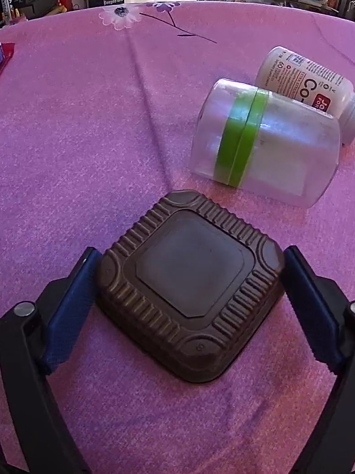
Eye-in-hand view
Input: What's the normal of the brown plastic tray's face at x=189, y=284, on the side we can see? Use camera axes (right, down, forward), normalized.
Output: (0.03, -0.47, -0.88)
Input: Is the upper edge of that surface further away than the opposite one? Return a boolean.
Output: true
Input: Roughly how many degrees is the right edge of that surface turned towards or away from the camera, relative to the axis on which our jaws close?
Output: away from the camera by 2 deg
